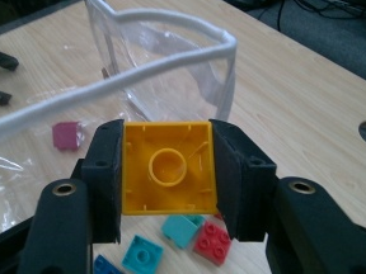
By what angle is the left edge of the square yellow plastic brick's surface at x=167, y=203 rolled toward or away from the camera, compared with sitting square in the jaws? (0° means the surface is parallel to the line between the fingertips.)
away from the camera by 1°

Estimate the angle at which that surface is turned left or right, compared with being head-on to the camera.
right by 4°

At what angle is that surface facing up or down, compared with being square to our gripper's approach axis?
up by 25°

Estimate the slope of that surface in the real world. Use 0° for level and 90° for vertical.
28°

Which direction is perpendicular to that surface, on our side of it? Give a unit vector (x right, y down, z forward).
(0.13, -0.08, -0.99)

